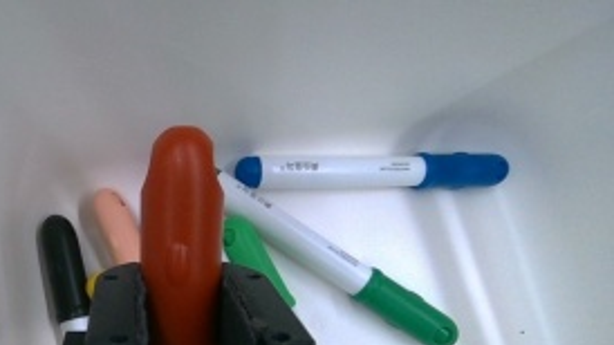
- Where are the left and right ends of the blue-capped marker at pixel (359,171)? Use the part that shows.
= (236,173) and (508,169)
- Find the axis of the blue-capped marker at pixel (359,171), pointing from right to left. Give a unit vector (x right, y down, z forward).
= (-0.92, -0.02, -0.38)
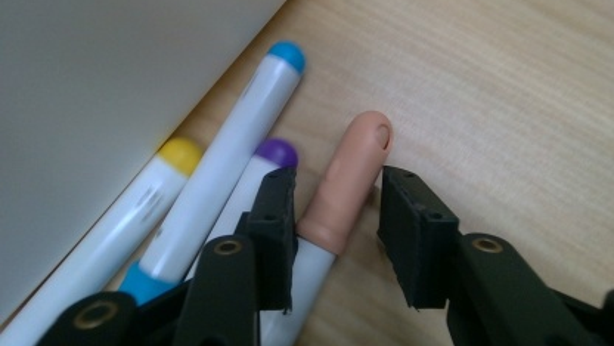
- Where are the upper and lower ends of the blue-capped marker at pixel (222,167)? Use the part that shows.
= (295,44) and (140,304)
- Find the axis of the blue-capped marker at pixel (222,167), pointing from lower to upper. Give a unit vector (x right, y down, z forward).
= (0.48, -0.87, 0.13)
